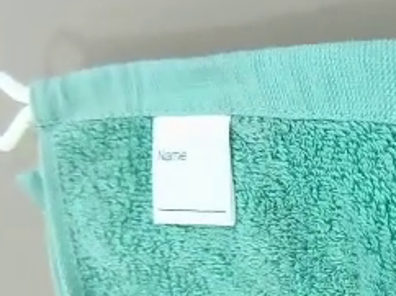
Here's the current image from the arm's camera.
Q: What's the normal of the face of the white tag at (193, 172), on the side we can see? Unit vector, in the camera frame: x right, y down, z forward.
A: x=-0.62, y=0.07, z=-0.78
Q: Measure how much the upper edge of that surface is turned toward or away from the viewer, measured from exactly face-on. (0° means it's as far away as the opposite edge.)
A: 8 degrees toward
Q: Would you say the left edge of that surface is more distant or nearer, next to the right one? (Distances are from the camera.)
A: More distant
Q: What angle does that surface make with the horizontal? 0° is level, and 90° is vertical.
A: 4 degrees
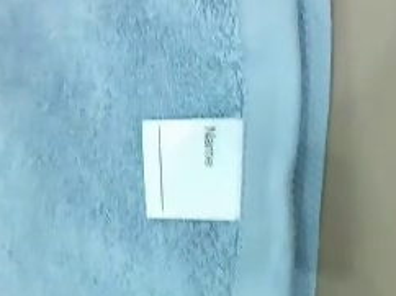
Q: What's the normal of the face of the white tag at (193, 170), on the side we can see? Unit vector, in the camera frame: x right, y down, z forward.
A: x=-0.27, y=0.13, z=-0.95
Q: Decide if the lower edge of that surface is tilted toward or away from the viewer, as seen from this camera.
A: Away
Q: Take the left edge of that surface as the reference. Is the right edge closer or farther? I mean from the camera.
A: Closer
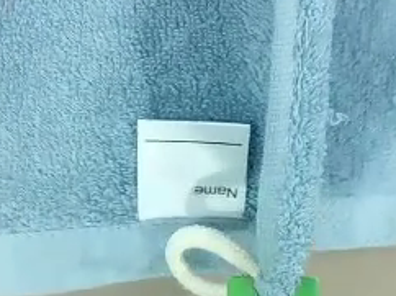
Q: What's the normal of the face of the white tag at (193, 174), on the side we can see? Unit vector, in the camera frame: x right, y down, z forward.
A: x=0.00, y=0.31, z=-0.95
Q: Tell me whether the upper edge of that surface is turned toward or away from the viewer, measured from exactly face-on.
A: Toward
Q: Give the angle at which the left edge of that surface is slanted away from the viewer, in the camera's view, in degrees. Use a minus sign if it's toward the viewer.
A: 0
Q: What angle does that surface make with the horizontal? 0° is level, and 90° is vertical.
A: 1 degree
